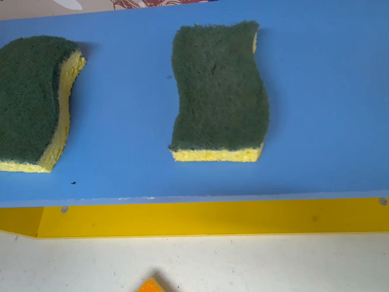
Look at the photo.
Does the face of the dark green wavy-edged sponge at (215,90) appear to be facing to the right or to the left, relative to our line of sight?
to the left
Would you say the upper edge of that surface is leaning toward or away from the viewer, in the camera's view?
away from the viewer
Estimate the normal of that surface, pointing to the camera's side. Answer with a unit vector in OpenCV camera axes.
x=-0.22, y=-0.50, z=-0.83
